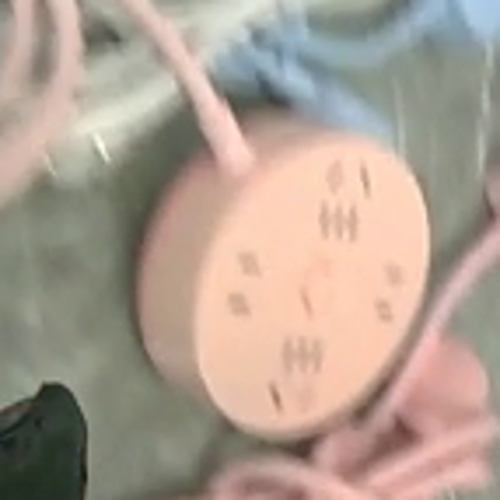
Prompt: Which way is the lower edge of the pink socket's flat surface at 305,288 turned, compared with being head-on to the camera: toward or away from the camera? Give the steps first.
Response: Normal (right, down, forward): (0.63, 0.25, -0.74)
Result: away

